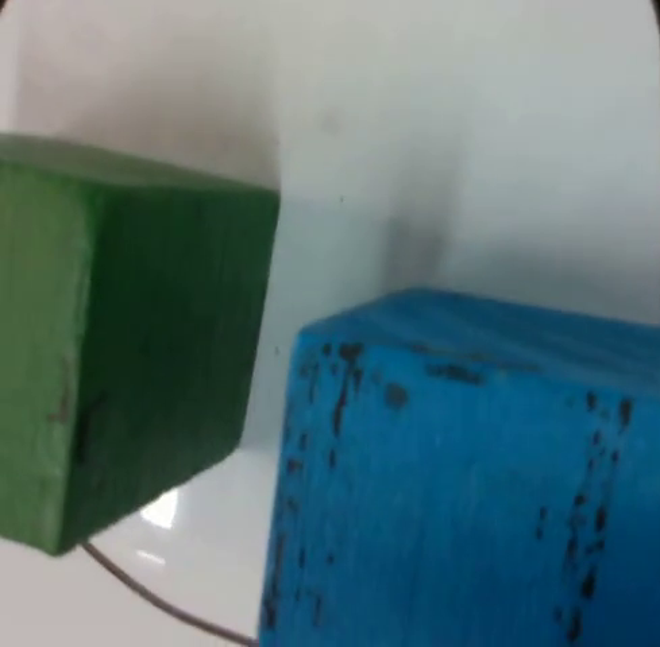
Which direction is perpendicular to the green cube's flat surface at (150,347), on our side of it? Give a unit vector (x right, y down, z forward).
[0.91, 0.22, -0.36]
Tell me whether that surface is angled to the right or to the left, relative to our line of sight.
Right
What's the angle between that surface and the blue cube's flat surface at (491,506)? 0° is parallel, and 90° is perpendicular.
87 deg
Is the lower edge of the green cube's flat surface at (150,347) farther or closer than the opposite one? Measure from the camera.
Farther
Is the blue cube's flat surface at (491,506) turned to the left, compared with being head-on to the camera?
Yes
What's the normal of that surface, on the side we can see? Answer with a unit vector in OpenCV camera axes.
[-0.33, 0.06, -0.94]
